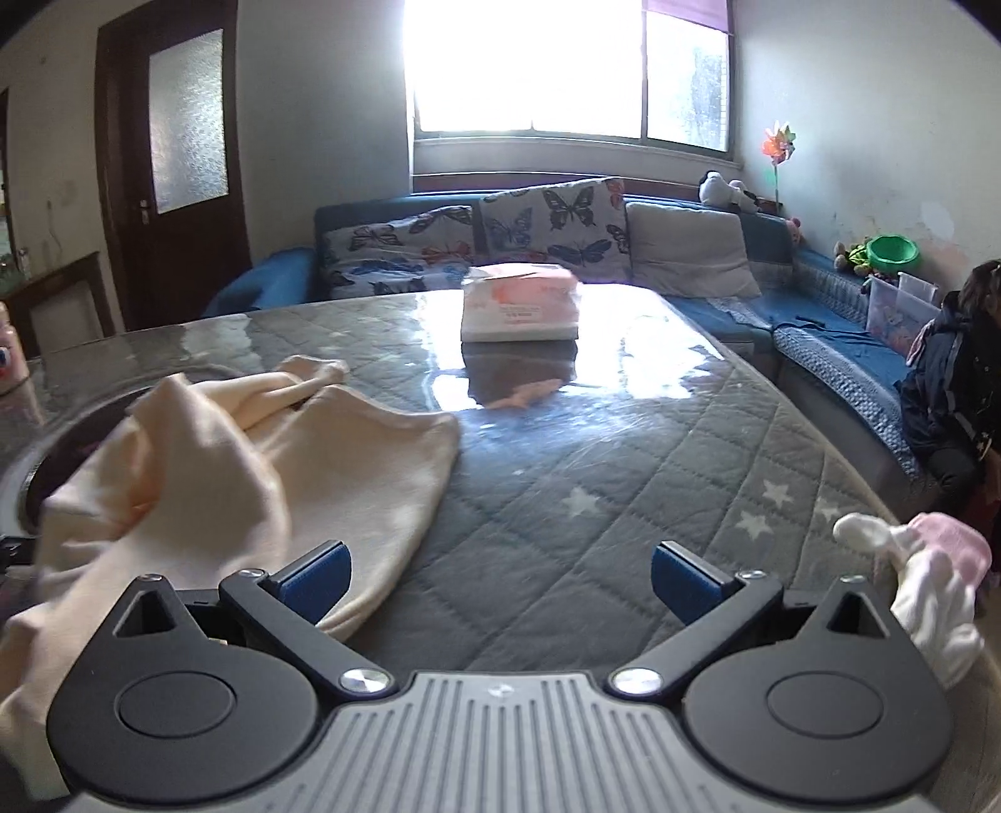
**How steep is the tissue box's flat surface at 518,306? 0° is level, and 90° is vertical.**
60°

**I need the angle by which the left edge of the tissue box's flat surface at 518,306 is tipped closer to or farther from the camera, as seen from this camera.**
farther from the camera by 1°

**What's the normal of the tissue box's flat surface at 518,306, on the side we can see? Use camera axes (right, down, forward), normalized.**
[-0.06, -0.03, -1.00]

